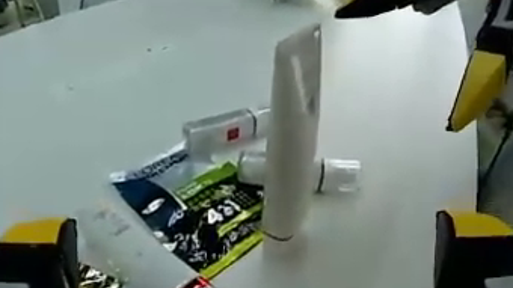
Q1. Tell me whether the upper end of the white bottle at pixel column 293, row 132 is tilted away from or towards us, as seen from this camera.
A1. Towards.

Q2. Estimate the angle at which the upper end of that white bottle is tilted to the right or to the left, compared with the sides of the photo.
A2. 5° right.

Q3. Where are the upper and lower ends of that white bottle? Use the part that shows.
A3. column 300, row 23 and column 282, row 240

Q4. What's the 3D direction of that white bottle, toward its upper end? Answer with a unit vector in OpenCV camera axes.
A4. (0.01, -0.81, -0.59)

